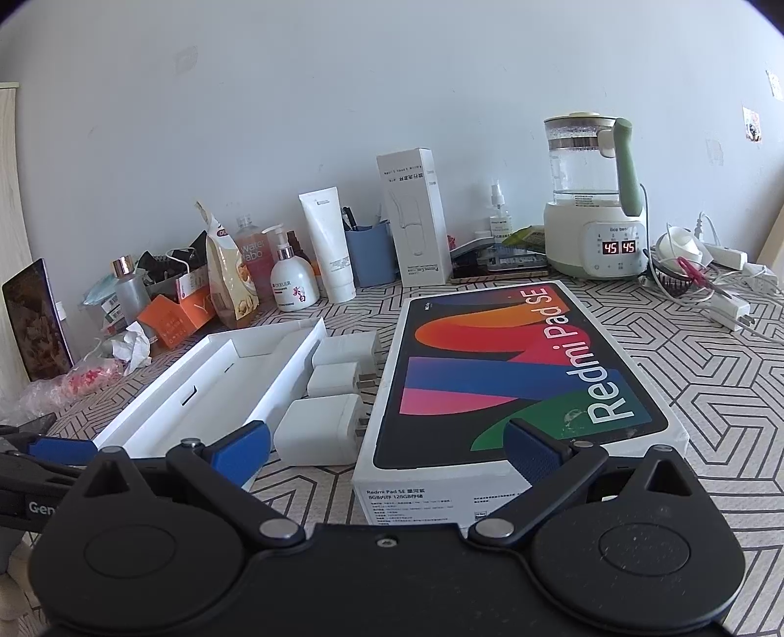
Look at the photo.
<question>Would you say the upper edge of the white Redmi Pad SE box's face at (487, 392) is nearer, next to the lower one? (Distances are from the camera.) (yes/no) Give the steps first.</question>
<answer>Normal (right, down, forward): x=-0.20, y=-0.92, z=-0.35
Result: no</answer>
